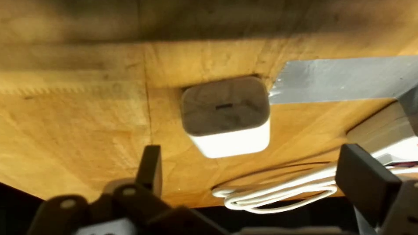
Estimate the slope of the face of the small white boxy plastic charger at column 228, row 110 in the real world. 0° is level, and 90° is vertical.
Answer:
87 deg
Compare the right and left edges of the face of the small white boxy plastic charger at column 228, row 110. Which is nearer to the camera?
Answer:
right
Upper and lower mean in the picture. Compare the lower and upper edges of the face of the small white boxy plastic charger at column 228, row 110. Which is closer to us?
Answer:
lower
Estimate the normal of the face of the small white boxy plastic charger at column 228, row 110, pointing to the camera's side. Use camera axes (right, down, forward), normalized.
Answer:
[-0.19, -0.31, -0.93]
